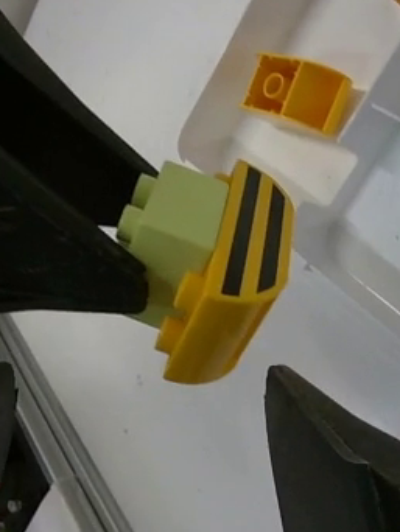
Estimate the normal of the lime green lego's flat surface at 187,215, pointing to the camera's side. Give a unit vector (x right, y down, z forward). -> [0.27, -0.72, -0.64]
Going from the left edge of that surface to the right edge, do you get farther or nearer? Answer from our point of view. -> Farther.
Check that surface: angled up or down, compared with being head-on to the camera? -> Up.
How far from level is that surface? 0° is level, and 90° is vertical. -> 69 deg.
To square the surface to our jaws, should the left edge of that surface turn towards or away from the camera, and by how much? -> Turn it 14 deg away from the camera.
